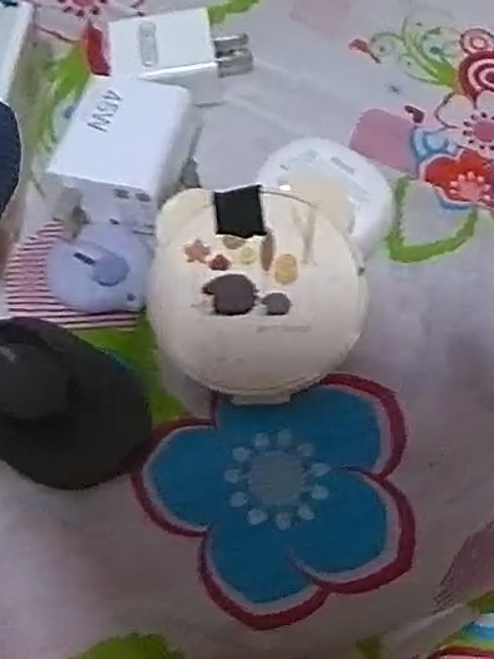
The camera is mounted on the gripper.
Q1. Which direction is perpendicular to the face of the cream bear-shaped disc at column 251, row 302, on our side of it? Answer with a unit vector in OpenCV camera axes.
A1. (-0.24, -0.19, -0.95)

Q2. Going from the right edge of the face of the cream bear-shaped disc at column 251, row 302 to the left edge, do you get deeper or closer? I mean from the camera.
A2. Deeper.

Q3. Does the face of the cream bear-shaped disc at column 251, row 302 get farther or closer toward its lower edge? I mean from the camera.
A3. Closer.

